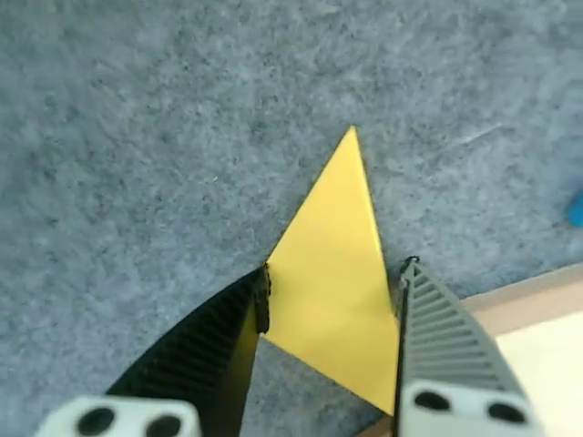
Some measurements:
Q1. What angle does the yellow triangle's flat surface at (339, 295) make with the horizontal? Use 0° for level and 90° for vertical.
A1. 4°

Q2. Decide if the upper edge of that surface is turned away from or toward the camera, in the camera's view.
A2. toward

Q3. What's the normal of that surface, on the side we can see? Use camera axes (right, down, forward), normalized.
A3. x=-0.14, y=0.32, z=-0.94

